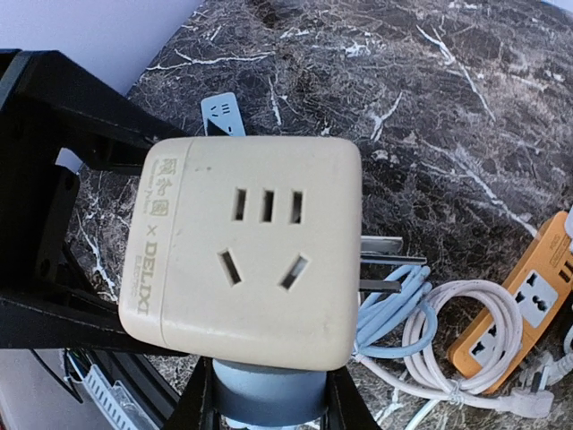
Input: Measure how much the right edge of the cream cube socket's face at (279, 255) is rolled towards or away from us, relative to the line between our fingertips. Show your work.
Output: Normal (right, down, forward): (-0.11, -0.28, -0.95)
Line between the fingertips: (1.00, -0.01, 0.02)
Result: 7° towards
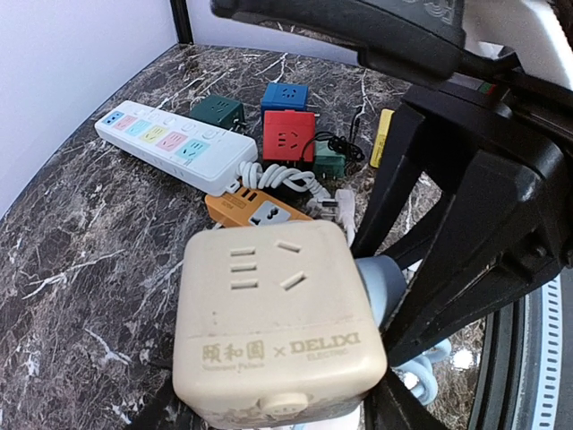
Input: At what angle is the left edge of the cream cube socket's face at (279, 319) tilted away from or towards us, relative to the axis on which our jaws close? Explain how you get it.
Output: Normal (right, down, forward): (0.01, -0.73, -0.68)
Line between the fingertips: (1.00, -0.02, 0.01)
Result: 1° towards
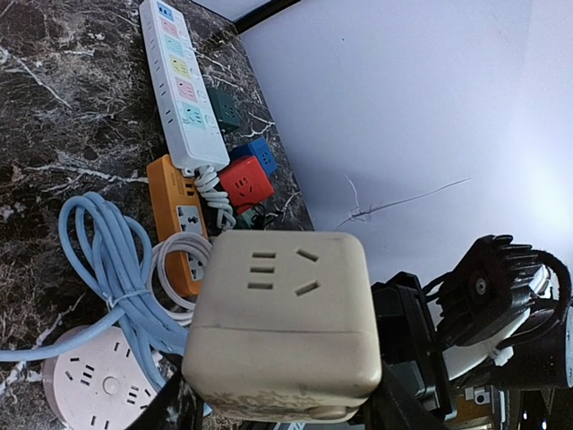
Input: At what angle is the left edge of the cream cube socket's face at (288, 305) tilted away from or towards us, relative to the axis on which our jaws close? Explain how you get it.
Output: Normal (right, down, forward): (0.00, -0.82, -0.57)
Line between the fingertips: (1.00, -0.02, 0.01)
Result: 0°
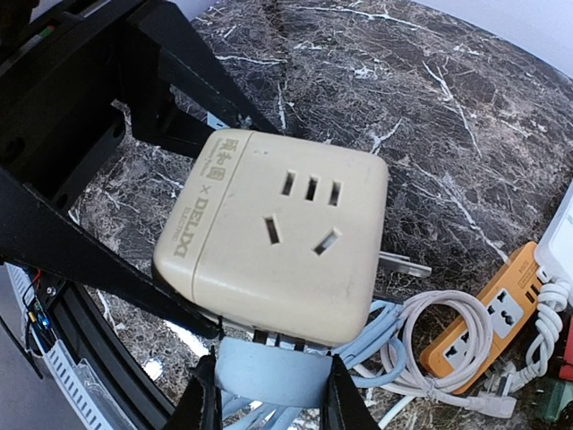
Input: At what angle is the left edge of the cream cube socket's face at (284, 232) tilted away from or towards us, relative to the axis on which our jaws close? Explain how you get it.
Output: Normal (right, down, forward): (0.01, -0.45, -0.89)
Line between the fingertips: (1.00, -0.01, 0.02)
Result: 0°
